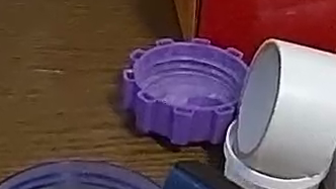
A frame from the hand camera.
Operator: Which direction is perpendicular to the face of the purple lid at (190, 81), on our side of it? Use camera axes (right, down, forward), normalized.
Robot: (0.04, -0.78, -0.62)
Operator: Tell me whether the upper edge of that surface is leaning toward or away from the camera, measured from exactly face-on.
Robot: away from the camera
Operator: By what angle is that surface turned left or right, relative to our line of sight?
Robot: 5 degrees right
